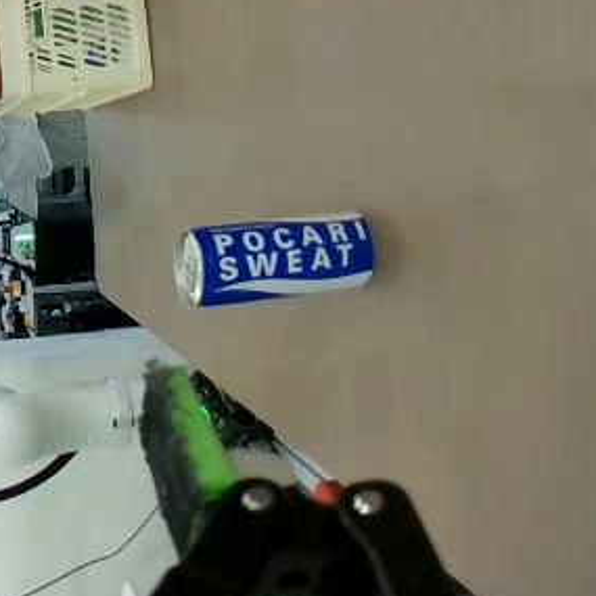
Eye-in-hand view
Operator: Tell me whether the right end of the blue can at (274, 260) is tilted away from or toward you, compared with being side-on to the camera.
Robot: Away from me
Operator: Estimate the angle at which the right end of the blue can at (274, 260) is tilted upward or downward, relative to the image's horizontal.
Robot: Upward by 7 degrees
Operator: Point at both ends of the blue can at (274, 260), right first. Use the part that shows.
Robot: (373, 248) and (175, 271)
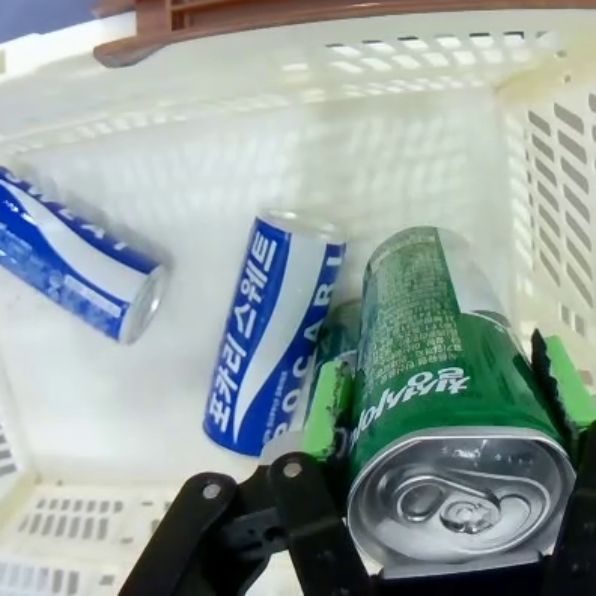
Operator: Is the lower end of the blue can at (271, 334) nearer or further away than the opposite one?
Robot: Further away
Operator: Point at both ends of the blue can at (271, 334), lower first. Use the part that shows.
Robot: (240, 453) and (305, 217)
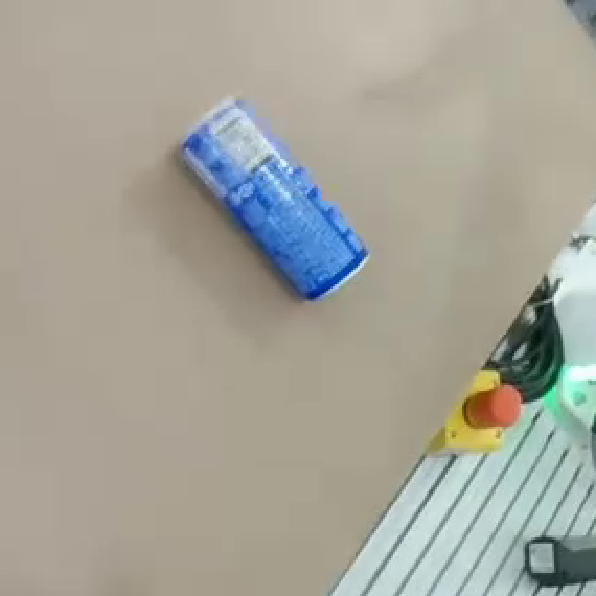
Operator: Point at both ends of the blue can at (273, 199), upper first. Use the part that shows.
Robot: (200, 120) and (345, 280)
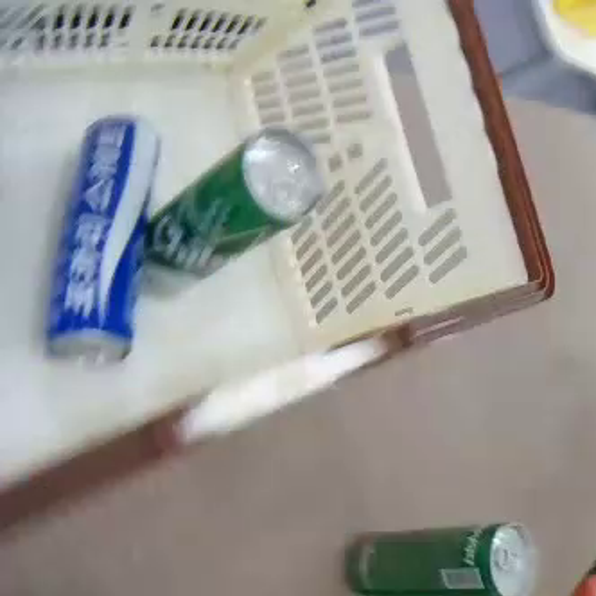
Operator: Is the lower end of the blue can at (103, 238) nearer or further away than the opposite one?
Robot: Nearer
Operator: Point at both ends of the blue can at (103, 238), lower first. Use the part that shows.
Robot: (92, 361) and (125, 116)
